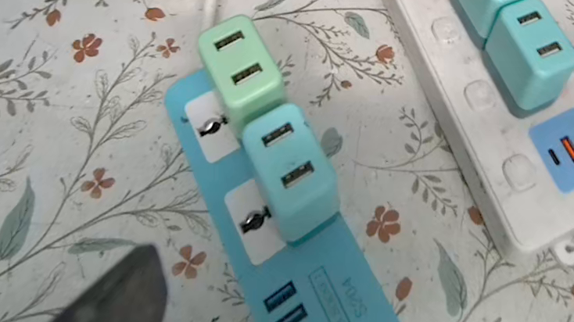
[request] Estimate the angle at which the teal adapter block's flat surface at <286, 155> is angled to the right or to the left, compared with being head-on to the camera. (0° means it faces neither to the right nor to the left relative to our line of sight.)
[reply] left by 7 degrees
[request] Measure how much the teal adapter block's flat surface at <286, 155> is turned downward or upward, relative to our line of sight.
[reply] up by 21 degrees
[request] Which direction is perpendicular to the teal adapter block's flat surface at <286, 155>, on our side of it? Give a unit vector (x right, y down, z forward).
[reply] (-0.12, -0.34, -0.93)
